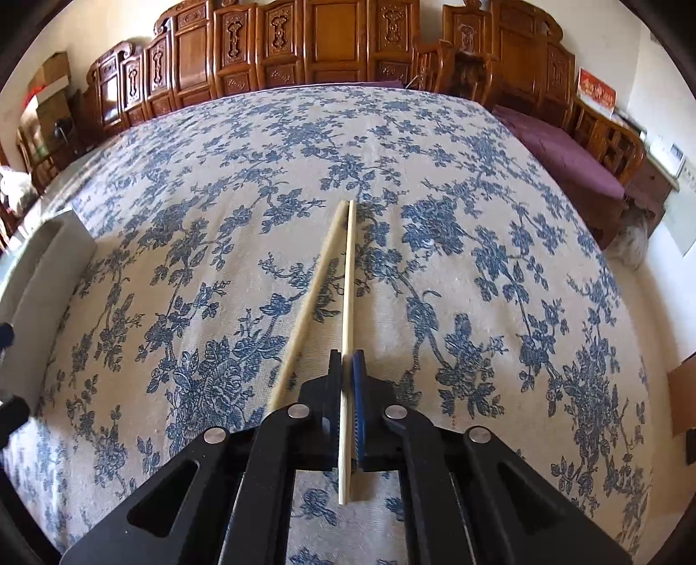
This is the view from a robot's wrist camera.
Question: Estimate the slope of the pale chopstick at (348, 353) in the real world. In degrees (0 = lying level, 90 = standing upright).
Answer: 2 deg

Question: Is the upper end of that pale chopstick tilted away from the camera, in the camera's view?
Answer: Yep

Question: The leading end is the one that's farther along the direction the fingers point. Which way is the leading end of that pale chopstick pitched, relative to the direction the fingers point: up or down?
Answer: Up

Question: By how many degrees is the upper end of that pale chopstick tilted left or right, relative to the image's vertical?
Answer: Right by 1 deg

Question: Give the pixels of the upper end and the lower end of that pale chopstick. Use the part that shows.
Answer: (351, 200) and (344, 504)

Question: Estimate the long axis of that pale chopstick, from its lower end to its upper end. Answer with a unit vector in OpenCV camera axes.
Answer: x=0.02, y=-0.79, z=0.62

